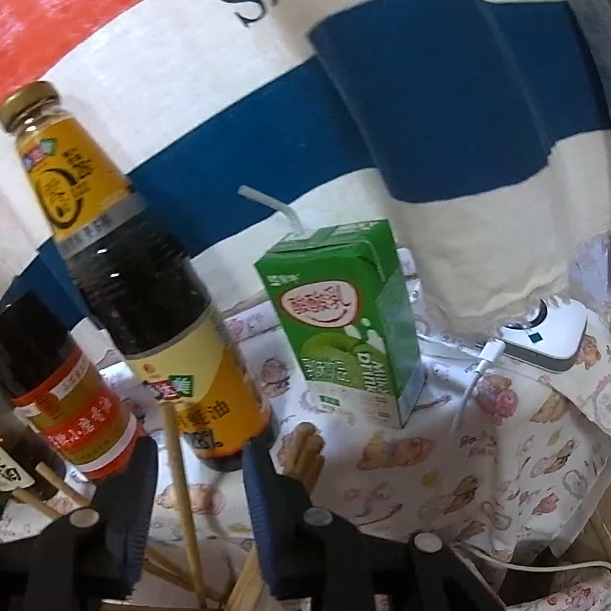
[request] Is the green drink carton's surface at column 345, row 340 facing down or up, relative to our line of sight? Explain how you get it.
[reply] Normal (right, down, forward): (-0.52, 0.54, -0.67)
Result: Down.
